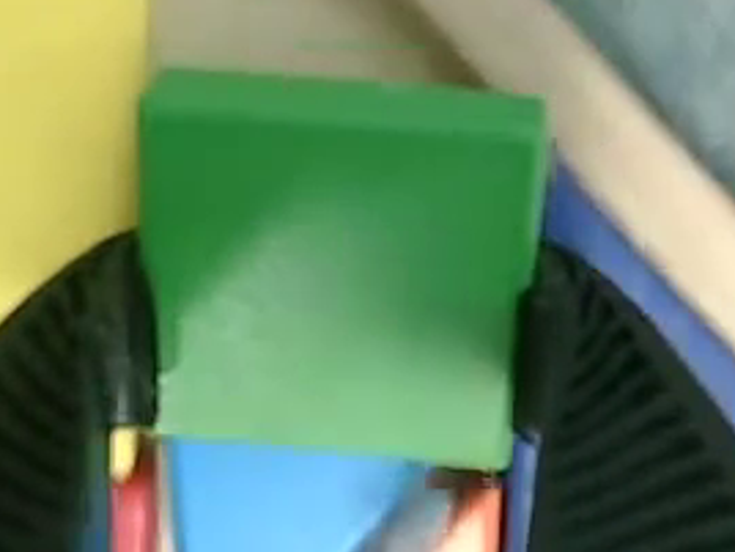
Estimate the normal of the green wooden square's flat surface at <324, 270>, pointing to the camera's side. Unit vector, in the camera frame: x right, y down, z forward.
x=-0.10, y=0.47, z=-0.88

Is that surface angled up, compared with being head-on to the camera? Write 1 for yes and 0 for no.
0

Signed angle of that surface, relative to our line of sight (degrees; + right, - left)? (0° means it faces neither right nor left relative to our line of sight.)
-8

